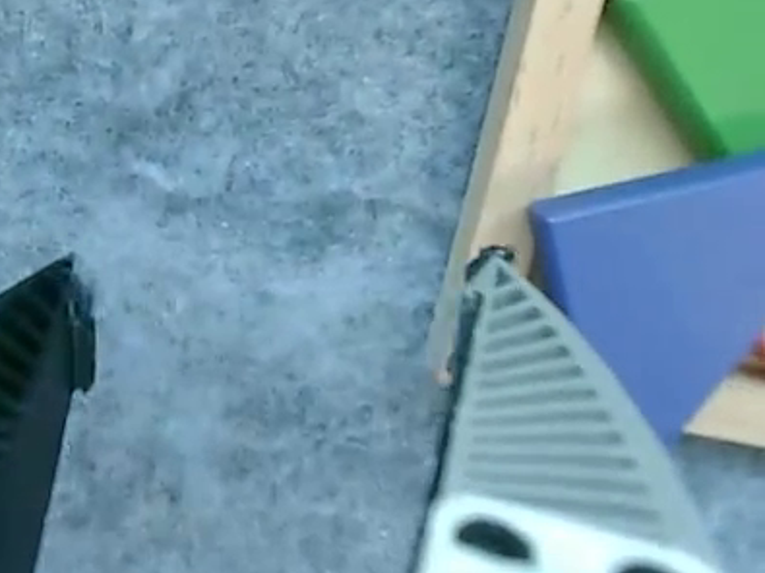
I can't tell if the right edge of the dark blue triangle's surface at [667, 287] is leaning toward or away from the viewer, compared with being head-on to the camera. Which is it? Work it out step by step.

Normal (right, down, forward): (0.13, 0.32, -0.94)
Result: away

